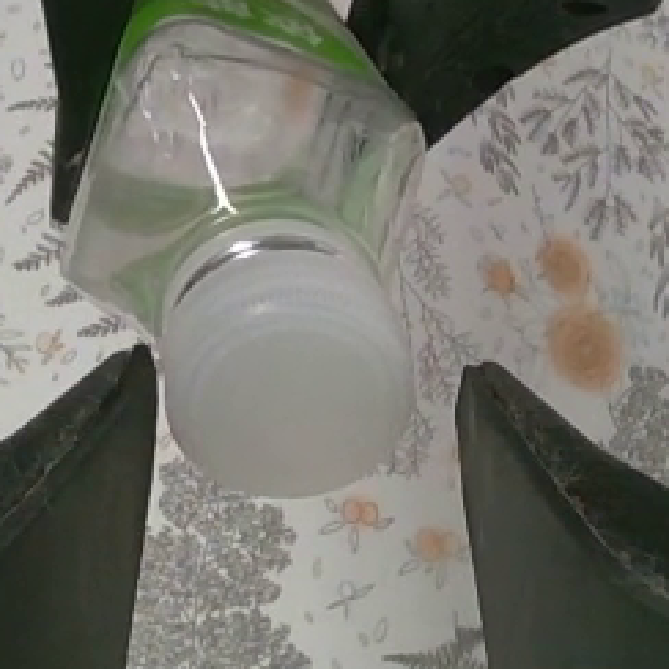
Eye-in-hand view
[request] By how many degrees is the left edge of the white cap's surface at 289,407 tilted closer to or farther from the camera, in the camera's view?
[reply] closer to the camera by 10°
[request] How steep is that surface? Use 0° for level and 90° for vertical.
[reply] 46°
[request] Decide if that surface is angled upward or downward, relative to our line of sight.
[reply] downward
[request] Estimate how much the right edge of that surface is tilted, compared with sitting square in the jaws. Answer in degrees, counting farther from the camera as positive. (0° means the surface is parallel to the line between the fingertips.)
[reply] 10
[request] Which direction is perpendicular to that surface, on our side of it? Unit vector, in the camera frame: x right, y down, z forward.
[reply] (0.19, 0.48, -0.86)
